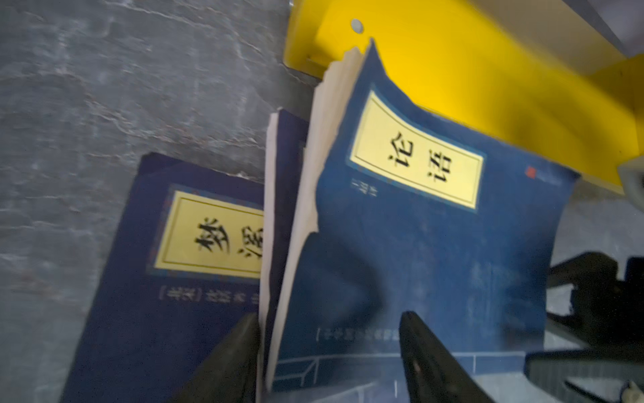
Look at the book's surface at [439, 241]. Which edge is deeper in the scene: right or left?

Right.

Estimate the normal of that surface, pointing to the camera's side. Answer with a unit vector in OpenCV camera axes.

[0.33, -0.04, -0.94]

